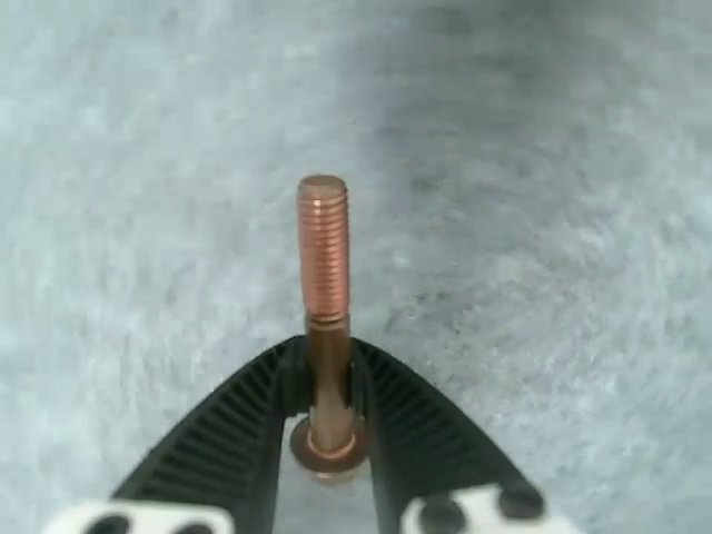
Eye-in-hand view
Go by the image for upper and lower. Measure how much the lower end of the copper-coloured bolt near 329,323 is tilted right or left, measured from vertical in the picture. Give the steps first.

Ends: lower 335,481; upper 323,176
Result: Right by 2 deg.

